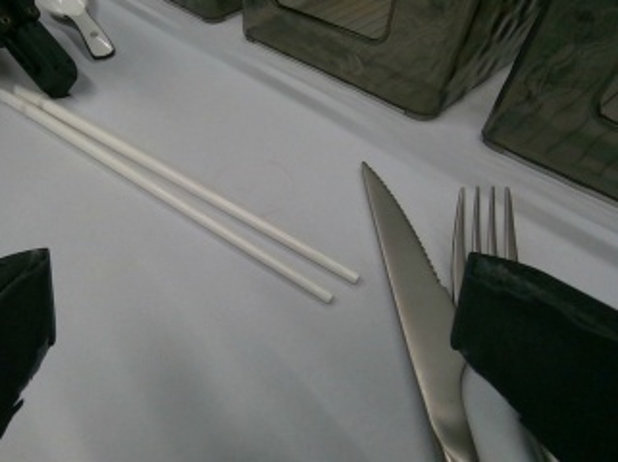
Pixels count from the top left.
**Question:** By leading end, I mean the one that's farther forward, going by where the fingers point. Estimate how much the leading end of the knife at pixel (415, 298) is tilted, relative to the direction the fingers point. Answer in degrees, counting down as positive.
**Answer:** -35

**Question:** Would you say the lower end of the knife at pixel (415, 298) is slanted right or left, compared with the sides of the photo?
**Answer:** right

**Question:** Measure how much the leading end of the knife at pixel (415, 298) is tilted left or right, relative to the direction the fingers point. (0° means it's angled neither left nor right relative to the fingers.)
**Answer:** 2° right

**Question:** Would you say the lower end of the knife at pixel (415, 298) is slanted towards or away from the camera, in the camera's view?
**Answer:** towards

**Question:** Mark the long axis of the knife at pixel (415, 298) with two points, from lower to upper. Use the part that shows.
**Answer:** (467, 461) and (372, 161)

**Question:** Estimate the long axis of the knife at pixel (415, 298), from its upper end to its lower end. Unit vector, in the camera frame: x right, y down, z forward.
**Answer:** x=0.12, y=0.79, z=-0.61

